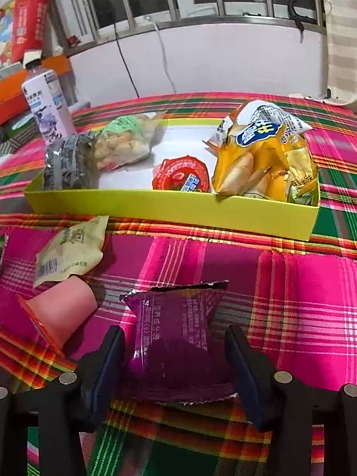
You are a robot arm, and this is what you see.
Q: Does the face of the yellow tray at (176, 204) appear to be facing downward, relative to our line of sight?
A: Yep.
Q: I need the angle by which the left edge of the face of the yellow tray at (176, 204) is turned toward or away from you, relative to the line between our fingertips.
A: 17 deg away from me.
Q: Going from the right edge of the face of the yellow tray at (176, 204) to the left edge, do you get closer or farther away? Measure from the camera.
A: Farther away.
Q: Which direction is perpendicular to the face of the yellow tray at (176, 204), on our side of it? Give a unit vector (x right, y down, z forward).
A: (-0.28, 0.76, -0.59)
